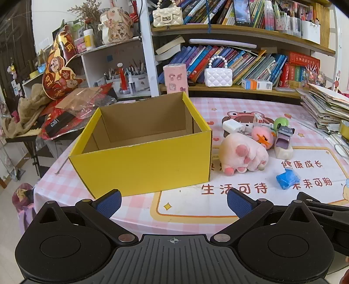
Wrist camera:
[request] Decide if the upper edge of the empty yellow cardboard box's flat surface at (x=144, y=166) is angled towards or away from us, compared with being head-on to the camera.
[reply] Towards
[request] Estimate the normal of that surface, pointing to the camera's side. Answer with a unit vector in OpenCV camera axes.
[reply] x=0.14, y=0.56, z=-0.82
